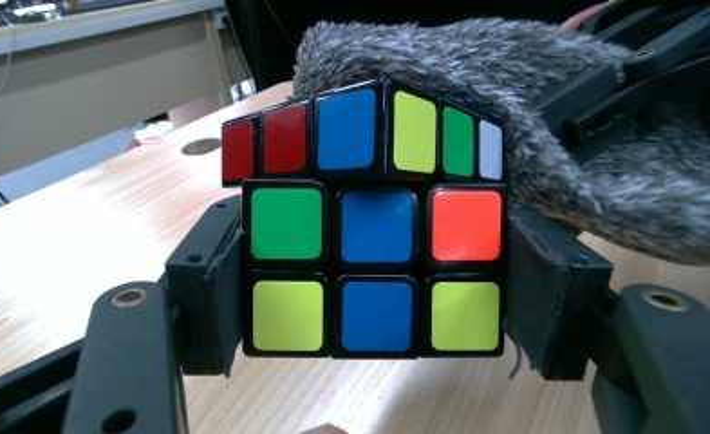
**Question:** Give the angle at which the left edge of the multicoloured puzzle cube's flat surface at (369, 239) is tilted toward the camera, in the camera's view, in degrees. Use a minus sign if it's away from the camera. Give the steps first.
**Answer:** Normal (right, down, forward): x=0.04, y=0.00, z=-1.00
Result: 4

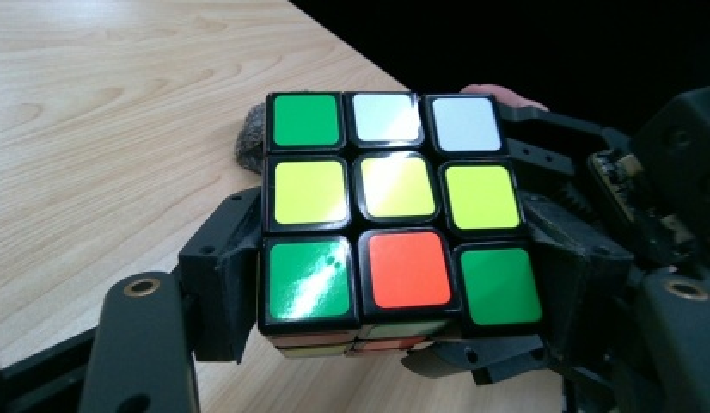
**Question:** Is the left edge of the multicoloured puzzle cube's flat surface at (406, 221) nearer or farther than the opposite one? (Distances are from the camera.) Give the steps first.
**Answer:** Normal (right, down, forward): x=0.08, y=-0.39, z=-0.92
Result: Nearer.

